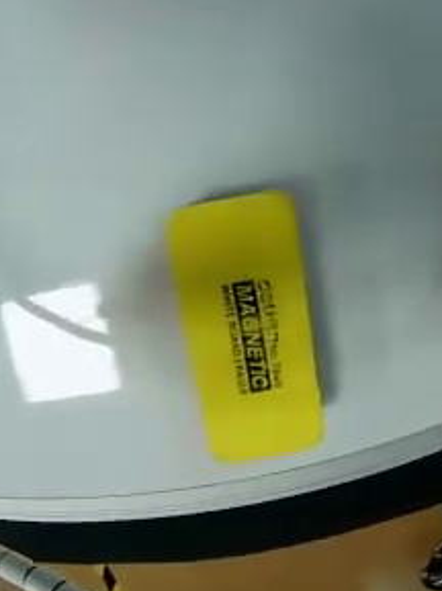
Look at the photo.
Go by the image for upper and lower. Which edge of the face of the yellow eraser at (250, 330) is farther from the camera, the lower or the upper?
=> Lower
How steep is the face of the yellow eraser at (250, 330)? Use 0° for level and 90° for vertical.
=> 2°
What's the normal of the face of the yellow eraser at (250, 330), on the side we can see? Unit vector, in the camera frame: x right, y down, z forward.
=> x=-0.04, y=0.17, z=-0.98
